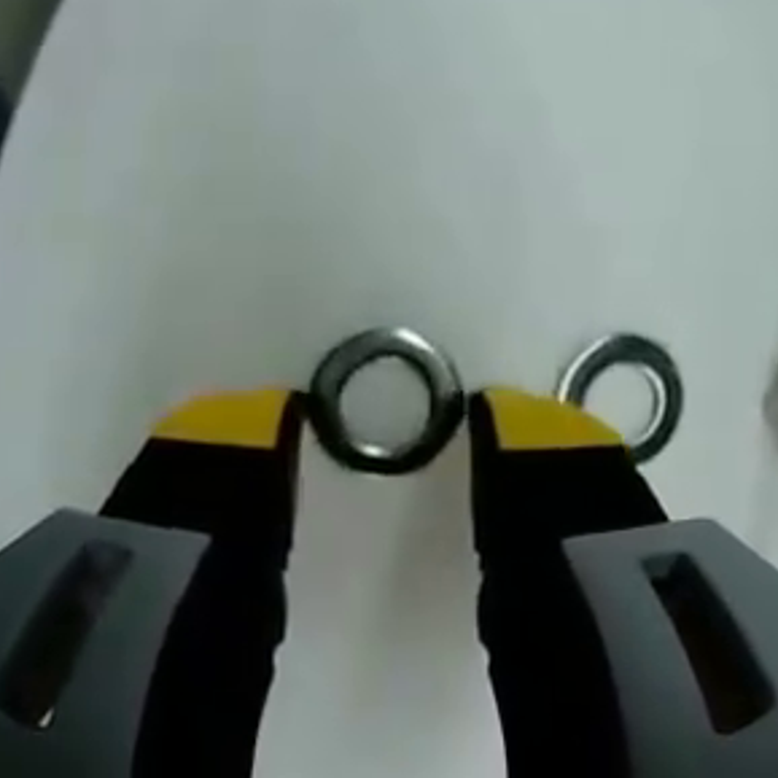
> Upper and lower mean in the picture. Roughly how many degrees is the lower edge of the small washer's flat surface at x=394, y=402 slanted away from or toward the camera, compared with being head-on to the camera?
Away from the camera by 6 degrees
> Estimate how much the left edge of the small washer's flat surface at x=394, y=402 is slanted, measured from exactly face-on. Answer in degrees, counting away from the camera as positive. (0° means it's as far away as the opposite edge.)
-2
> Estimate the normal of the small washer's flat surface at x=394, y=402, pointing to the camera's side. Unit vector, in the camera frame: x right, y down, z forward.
[0.03, 0.09, -1.00]
